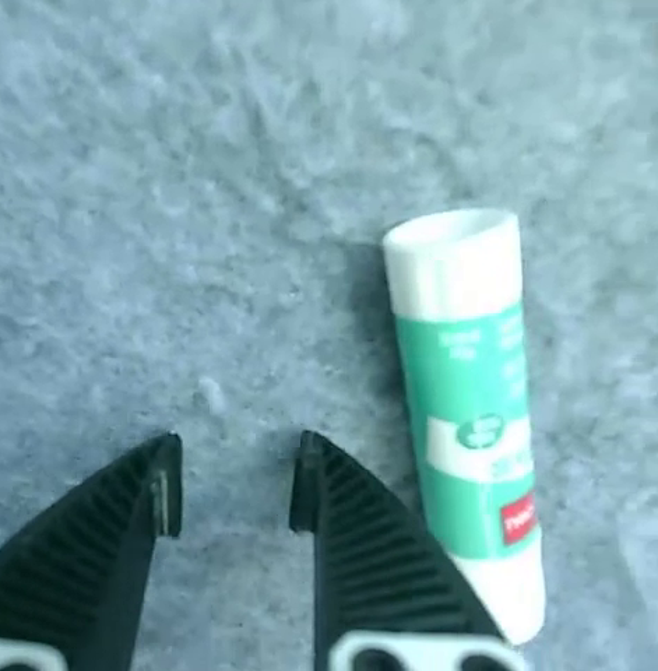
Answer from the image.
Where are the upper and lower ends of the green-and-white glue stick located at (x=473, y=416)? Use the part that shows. (x=447, y=211) and (x=502, y=644)
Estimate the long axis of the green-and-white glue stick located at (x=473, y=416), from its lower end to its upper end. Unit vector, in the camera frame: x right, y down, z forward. (-0.19, -0.91, -0.38)
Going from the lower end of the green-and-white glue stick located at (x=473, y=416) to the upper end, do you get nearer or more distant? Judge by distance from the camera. Nearer.
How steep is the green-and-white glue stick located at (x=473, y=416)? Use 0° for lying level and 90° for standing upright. 0°.
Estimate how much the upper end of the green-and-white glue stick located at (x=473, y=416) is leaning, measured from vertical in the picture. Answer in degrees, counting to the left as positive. 7
